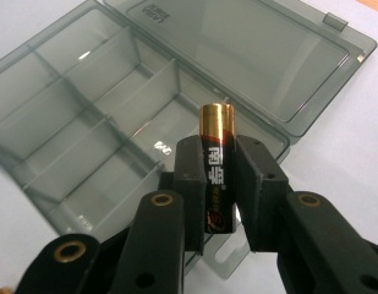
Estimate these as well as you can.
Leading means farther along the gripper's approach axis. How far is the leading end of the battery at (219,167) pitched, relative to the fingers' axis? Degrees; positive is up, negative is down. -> 59
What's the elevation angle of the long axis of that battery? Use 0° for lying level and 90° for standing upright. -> 9°
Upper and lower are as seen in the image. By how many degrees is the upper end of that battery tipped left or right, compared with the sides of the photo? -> Left by 2°
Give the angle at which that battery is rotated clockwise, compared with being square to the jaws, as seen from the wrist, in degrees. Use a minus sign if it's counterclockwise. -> -1
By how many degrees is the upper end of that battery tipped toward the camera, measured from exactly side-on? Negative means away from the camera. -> -9
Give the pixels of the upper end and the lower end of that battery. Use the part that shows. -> (217,103) and (221,233)
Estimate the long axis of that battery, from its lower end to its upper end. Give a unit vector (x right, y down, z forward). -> (0.00, -0.97, 0.22)
